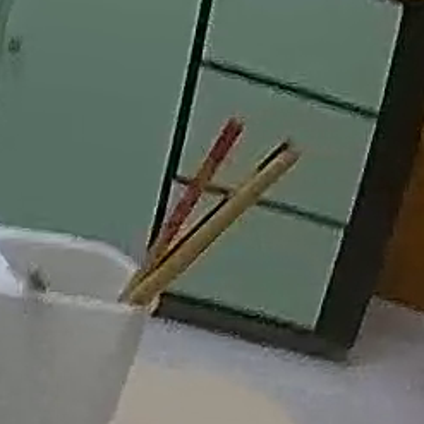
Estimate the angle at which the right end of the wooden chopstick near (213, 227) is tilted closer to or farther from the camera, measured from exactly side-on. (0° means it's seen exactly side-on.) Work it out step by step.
Ends: right (297, 147); left (128, 306)
Axis, left to right (right, down, forward): (0.72, -0.67, -0.20)
Result: closer to the camera by 12 deg
